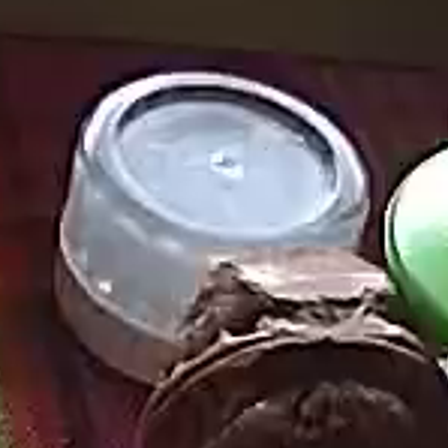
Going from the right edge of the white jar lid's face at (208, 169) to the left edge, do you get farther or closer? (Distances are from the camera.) Closer.
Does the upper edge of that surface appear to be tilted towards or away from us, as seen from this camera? Away.
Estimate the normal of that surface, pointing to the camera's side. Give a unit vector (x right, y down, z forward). (0.16, -0.75, -0.64)
